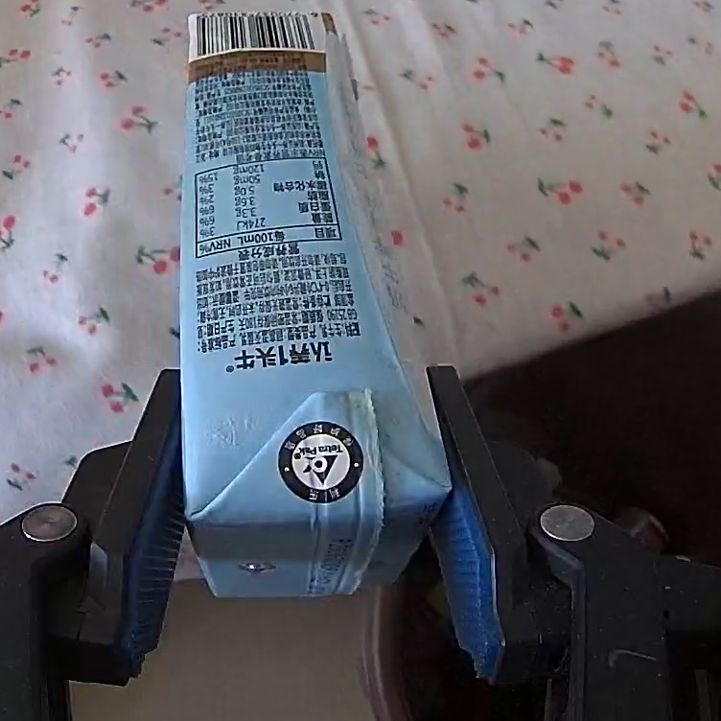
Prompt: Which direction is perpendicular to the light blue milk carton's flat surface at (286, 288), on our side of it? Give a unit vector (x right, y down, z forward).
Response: [0.06, -0.47, -0.88]

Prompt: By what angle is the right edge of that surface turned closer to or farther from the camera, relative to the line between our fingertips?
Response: 1 degree closer

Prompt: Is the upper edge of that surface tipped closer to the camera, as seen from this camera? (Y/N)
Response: N

